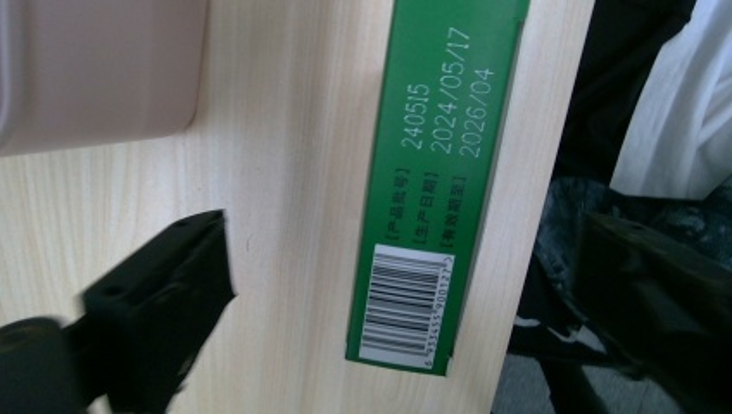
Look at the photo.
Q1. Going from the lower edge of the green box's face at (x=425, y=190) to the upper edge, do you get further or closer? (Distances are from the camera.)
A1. closer

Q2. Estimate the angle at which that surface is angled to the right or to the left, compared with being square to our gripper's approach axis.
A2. 4 degrees left

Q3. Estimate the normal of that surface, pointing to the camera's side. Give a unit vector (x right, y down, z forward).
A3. (-0.06, 0.22, -0.97)

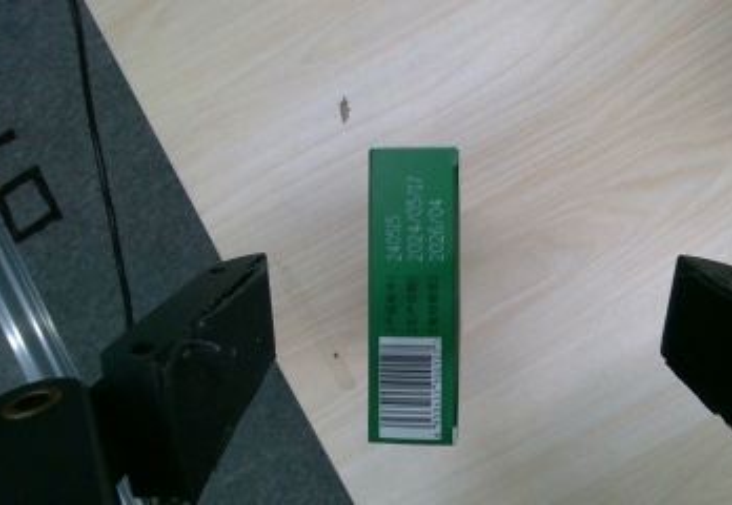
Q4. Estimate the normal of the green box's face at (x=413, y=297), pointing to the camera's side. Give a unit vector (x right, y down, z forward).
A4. (-0.17, 0.01, -0.98)

